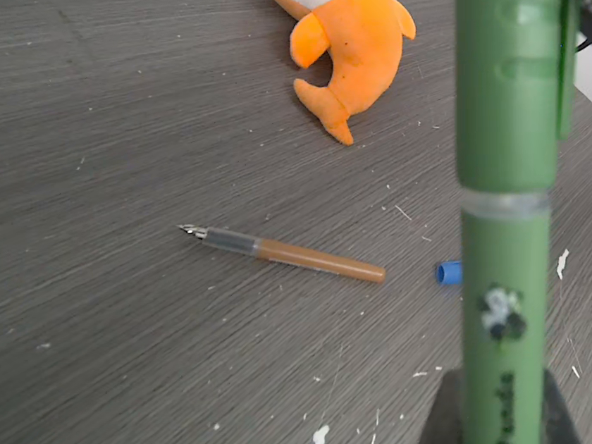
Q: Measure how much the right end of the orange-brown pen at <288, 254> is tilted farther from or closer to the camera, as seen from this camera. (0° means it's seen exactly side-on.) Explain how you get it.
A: Ends: right <384, 276>; left <177, 228>
Axis, left to right (right, down, forward): [0.96, 0.28, 0.04]
Result: 2° farther
